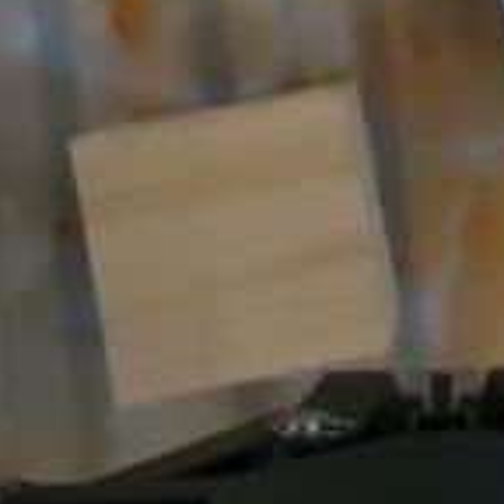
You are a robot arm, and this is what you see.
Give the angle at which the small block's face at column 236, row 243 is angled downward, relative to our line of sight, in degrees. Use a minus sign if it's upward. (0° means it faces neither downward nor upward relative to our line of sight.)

7

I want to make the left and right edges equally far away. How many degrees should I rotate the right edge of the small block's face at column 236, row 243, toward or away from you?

turn it away from me by 7 degrees

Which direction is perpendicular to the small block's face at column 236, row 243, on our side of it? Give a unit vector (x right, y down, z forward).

(-0.10, 0.13, -0.99)

